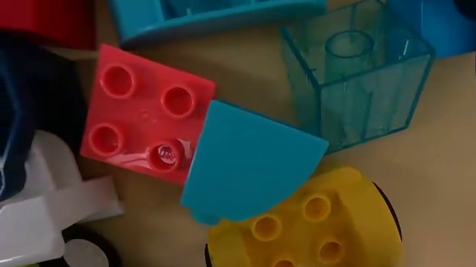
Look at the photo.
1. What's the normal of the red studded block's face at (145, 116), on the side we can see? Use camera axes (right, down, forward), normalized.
x=0.01, y=0.07, z=-1.00
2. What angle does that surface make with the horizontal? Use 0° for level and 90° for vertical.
2°
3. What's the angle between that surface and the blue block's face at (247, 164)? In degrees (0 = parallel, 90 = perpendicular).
6°
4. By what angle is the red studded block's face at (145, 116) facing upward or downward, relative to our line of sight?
1° downward
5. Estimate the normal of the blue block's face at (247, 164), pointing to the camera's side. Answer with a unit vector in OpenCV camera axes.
x=0.00, y=0.16, z=-0.99
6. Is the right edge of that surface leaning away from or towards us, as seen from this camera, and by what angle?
2° away from us
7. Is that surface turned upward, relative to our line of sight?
no
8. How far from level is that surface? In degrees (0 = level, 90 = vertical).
4°
